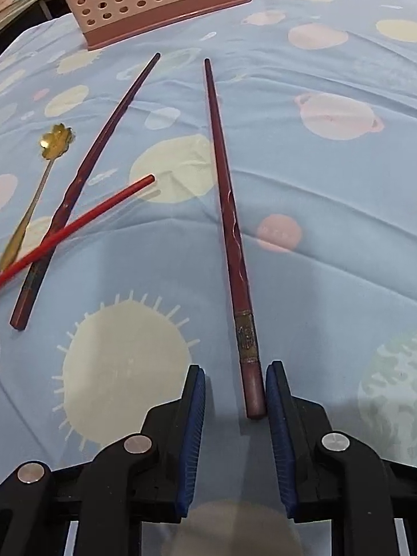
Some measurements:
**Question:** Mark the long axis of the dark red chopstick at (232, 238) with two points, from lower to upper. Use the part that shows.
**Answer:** (257, 419) and (207, 58)

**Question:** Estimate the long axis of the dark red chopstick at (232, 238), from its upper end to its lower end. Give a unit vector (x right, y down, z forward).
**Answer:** (0.08, 0.88, -0.48)

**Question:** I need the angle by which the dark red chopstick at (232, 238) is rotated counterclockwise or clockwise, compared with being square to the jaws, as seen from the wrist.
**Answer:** CCW by 9 degrees

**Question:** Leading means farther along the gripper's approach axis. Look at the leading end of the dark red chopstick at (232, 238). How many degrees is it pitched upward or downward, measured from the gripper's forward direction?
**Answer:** up by 49 degrees

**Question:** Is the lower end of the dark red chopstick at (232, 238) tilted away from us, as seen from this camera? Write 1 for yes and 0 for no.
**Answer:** 0

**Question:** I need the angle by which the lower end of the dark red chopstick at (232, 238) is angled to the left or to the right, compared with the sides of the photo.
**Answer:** right by 8 degrees

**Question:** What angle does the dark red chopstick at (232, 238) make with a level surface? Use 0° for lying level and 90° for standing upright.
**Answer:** 0 degrees

